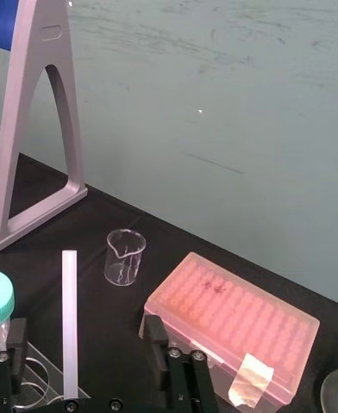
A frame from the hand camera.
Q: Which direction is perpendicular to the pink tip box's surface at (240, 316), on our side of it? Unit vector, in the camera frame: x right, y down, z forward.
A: [0.23, -0.78, -0.58]
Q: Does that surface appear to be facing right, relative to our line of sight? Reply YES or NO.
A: YES
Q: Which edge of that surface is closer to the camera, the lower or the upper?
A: The lower edge.
